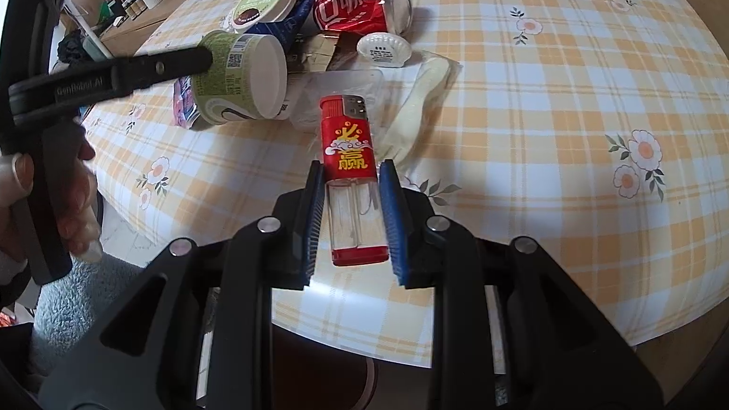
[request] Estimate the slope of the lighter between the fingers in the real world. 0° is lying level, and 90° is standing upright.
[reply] 4°
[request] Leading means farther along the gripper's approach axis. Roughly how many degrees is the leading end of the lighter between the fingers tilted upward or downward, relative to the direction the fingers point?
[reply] Upward by 35°
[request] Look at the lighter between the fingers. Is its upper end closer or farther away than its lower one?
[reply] Farther away
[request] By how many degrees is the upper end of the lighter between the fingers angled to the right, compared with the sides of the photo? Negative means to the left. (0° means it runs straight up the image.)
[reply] -6
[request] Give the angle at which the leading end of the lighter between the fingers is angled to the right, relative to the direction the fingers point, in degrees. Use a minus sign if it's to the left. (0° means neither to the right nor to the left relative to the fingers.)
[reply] -7
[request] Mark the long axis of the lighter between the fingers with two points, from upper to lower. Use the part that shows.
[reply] column 342, row 94 and column 361, row 264
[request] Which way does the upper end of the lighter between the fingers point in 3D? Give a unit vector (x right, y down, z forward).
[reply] x=-0.12, y=-0.94, z=0.32
